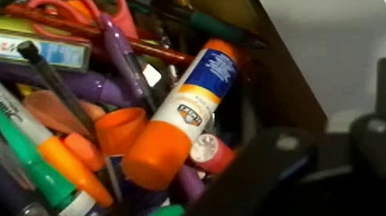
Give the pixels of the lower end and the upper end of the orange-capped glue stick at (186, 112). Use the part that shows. (138, 185) and (230, 44)
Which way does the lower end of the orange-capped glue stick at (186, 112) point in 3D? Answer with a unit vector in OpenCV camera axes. x=-0.44, y=0.72, z=-0.54
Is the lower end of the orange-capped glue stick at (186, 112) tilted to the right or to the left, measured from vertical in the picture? left
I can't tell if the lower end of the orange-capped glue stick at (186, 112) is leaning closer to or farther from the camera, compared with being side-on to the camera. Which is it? closer
